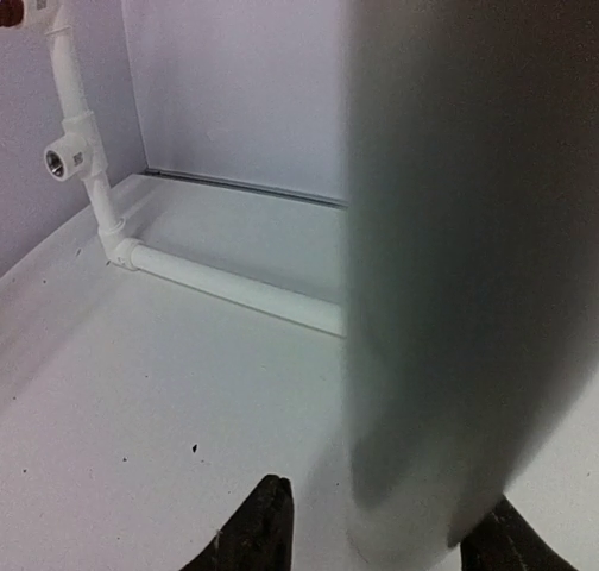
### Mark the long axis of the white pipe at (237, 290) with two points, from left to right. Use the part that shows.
(130, 254) and (345, 324)

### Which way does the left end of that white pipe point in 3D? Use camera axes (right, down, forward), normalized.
[-0.91, -0.27, 0.32]

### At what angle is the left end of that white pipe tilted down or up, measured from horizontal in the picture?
up by 18°

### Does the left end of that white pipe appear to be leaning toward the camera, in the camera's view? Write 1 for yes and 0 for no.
0

